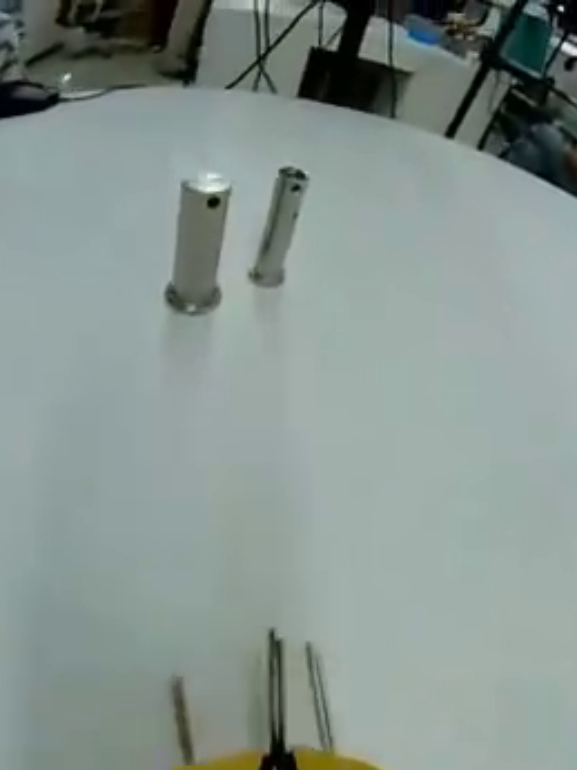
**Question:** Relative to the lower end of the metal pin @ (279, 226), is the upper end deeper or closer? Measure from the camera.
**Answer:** Closer.

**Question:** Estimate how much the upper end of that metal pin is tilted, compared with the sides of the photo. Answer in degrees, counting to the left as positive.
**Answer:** -15

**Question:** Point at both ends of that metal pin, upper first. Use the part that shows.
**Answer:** (295, 167) and (264, 286)

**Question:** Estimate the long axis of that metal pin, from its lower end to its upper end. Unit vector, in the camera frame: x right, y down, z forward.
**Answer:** x=0.22, y=-0.62, z=-0.75

